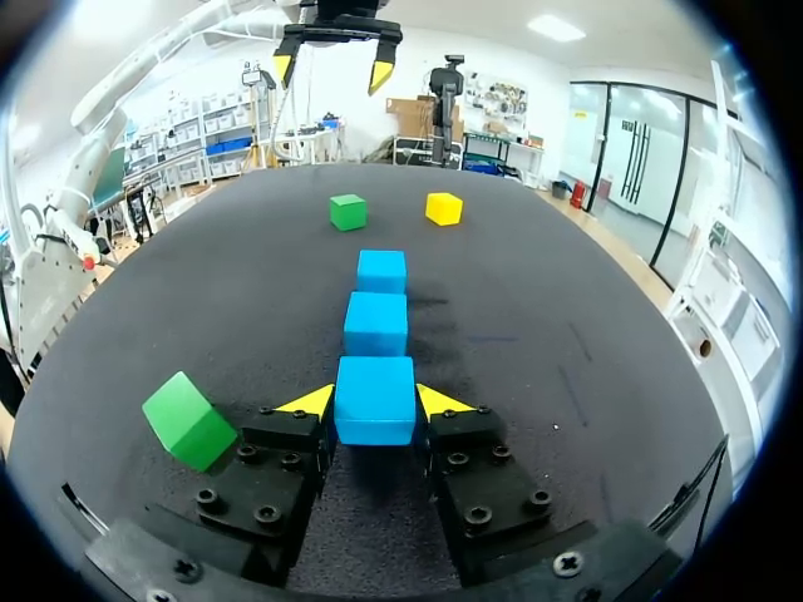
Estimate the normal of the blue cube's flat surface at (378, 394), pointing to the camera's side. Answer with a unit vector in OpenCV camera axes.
(0.07, -0.75, -0.66)
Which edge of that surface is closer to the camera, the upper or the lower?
The lower edge.
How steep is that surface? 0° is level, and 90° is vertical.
1 degree.
